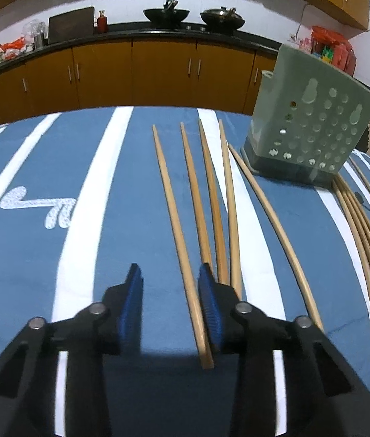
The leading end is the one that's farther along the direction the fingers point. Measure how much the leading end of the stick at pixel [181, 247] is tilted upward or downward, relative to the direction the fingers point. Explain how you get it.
Ends: upper [153, 124]; lower [207, 369]
Axis, lower to upper (right, down, forward): [-0.20, -0.78, 0.59]
Fingers: [-0.08, -0.26, 0.96]
Result: up by 37 degrees
